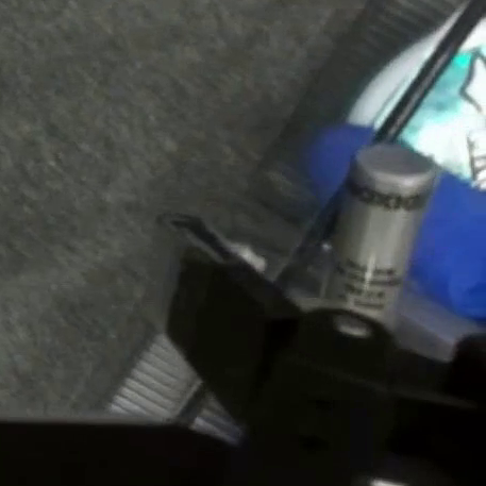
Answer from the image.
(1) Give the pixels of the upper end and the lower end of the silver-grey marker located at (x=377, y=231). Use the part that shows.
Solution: (x=399, y=145) and (x=356, y=316)
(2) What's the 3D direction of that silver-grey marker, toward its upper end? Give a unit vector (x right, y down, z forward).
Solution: [0.14, -0.86, -0.50]
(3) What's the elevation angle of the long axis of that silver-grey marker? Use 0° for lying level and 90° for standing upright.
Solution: 16°
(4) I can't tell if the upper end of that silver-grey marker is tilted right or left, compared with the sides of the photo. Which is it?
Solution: Right
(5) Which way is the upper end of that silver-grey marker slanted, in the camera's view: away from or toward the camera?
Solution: Toward the camera
